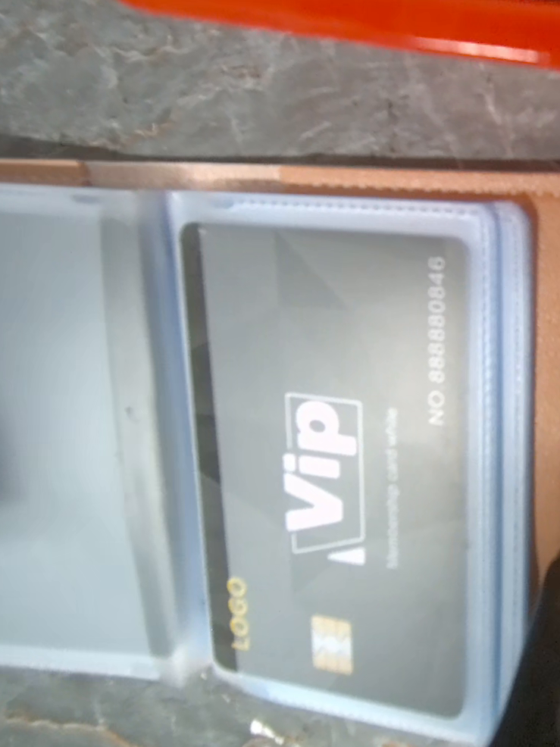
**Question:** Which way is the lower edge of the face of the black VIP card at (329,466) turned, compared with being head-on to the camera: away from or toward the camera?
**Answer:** away

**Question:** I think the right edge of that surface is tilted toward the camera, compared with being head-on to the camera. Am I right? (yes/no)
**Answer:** yes

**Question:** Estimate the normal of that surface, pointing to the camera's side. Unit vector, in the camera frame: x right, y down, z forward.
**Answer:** [-0.61, 0.28, -0.74]

